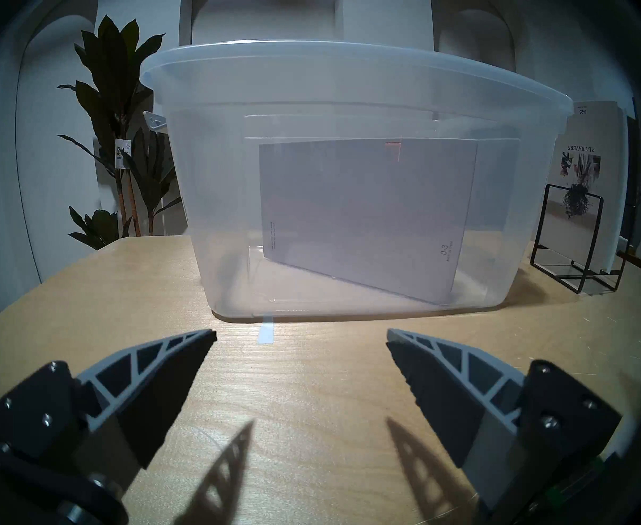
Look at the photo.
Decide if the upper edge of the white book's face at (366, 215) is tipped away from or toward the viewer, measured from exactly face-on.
Toward
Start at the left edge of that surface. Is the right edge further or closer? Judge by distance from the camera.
Further
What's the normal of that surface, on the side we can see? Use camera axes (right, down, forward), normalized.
[0.12, 0.46, -0.88]
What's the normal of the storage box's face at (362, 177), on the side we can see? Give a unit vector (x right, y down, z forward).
[0.12, 0.47, -0.87]
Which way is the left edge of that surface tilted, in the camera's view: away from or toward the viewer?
Toward
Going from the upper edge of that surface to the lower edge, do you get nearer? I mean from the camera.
No
